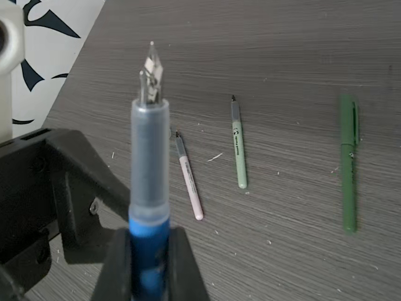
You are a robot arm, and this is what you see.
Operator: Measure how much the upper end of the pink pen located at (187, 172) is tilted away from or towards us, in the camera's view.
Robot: 30 deg away from us
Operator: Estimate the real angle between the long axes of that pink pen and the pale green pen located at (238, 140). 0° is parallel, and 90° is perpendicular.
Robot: 18 deg
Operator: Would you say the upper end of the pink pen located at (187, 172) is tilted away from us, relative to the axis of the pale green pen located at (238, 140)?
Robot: Yes
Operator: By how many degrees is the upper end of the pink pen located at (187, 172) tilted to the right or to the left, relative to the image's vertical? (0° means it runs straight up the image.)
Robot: 15 deg to the left
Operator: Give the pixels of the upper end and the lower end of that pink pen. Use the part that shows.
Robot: (175, 129) and (200, 220)
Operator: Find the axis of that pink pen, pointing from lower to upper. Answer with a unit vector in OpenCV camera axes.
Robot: [-0.27, -0.80, 0.53]
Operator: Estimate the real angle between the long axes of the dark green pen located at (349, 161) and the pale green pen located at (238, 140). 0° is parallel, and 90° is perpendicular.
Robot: 16 deg
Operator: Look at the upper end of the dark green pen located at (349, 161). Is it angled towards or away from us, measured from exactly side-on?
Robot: Away from us
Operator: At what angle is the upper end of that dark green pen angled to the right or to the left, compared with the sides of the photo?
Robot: 0 deg
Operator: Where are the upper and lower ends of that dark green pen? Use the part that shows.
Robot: (349, 95) and (349, 232)
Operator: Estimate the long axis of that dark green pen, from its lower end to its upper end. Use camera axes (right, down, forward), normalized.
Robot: [0.23, -0.94, 0.26]
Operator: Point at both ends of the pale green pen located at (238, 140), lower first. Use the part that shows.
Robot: (243, 188) and (233, 95)
